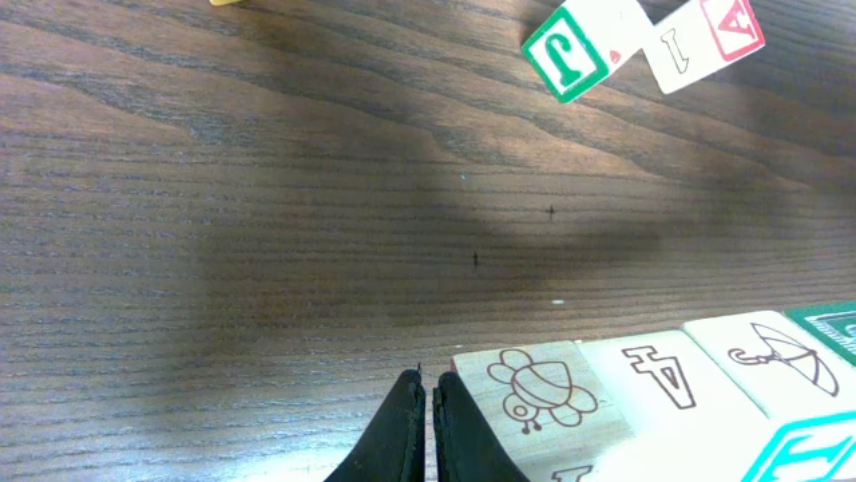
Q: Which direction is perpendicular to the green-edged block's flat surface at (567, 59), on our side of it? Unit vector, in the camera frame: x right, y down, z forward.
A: (-0.71, 0.63, -0.31)
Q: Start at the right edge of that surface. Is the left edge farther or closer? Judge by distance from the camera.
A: farther
